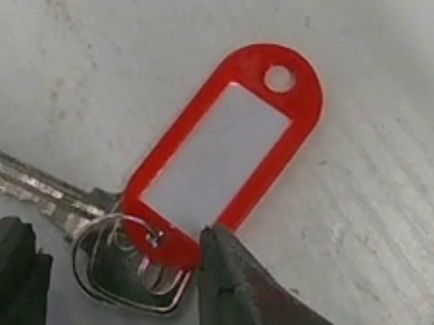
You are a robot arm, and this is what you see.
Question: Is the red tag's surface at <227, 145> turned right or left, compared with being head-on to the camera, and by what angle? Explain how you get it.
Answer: Normal (right, down, forward): (0.00, -0.15, -0.99)
Result: 1° right

